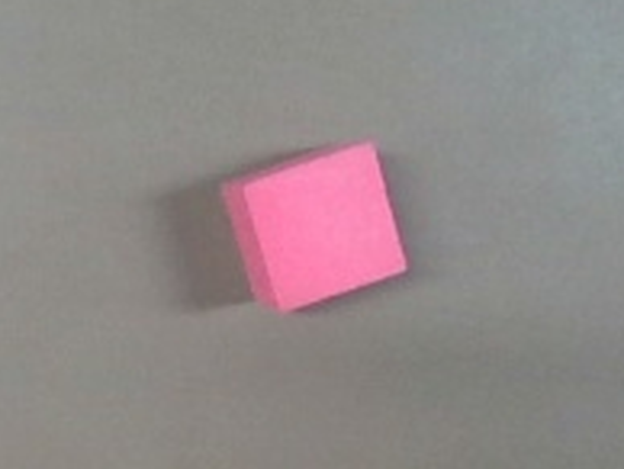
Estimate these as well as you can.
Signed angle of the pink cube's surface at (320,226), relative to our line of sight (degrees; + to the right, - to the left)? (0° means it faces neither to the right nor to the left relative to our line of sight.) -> 11
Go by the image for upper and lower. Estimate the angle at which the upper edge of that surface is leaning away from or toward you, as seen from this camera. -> 2° toward.
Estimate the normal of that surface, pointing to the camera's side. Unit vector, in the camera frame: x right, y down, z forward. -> (0.19, 0.04, -0.98)
